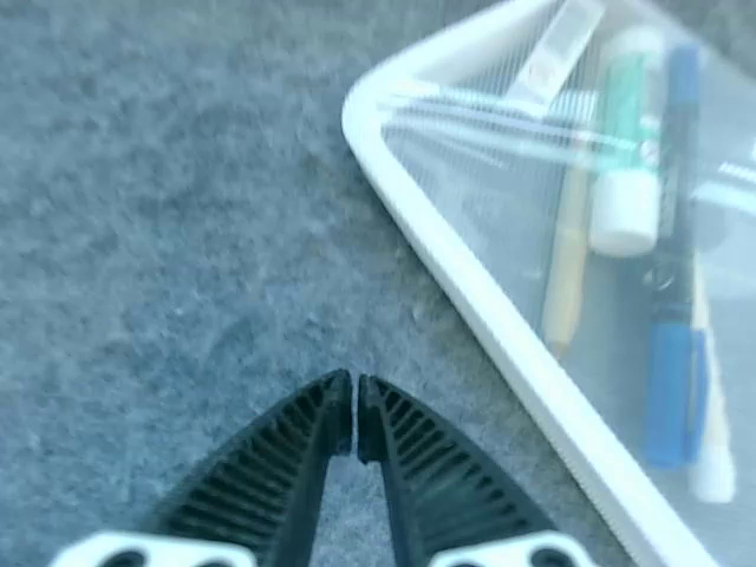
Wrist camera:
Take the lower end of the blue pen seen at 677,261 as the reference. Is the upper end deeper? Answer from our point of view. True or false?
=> True
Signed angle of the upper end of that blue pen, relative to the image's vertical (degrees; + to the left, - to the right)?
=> -1
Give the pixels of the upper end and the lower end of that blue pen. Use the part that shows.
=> 680,48 and 673,468
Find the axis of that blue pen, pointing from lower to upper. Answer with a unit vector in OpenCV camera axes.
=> [0.22, -0.91, 0.36]
